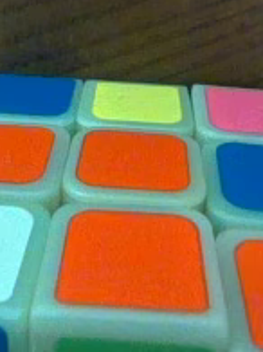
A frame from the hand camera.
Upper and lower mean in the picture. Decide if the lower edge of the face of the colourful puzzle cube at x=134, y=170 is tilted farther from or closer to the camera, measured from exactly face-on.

closer

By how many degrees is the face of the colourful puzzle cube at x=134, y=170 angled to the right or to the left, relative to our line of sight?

6 degrees right

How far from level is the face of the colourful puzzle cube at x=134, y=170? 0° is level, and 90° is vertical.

84 degrees

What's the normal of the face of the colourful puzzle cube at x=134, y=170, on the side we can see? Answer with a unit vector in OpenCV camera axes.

x=0.06, y=-0.79, z=-0.61

